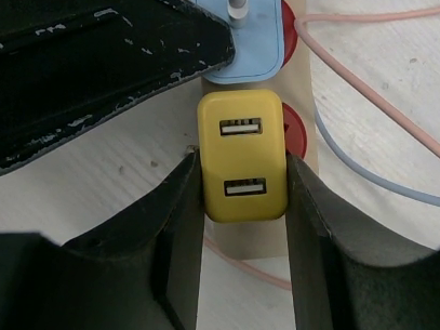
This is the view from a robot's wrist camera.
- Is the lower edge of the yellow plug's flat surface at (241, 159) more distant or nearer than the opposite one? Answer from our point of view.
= More distant.
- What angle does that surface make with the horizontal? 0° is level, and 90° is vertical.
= 3 degrees.
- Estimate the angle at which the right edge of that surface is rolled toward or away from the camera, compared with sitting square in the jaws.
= Away by 2 degrees.
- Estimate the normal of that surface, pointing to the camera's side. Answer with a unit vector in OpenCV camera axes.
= [-0.03, 0.18, -0.98]
